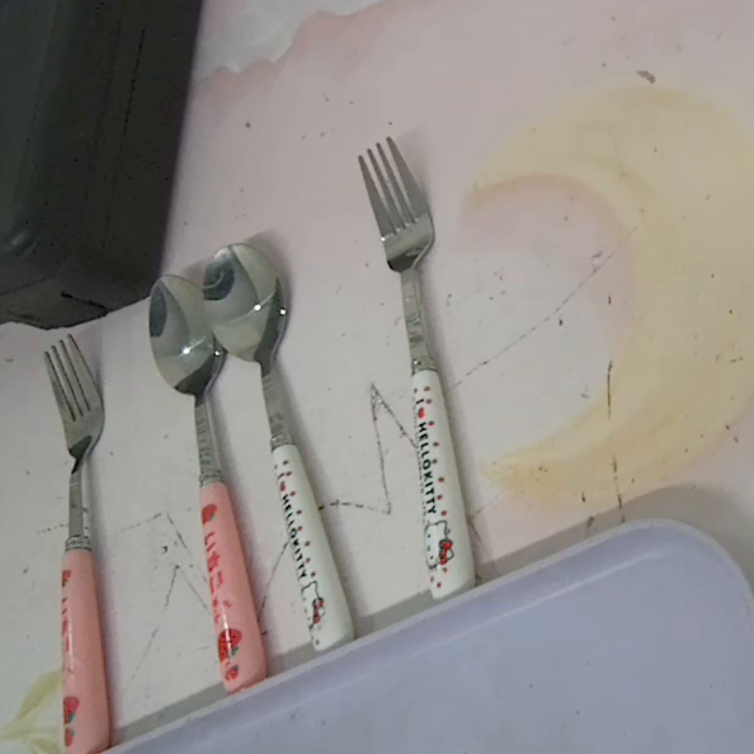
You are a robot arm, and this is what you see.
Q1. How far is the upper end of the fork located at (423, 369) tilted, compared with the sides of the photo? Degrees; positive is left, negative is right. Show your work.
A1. Ends: upper (391, 138); lower (455, 594)
Result: 8

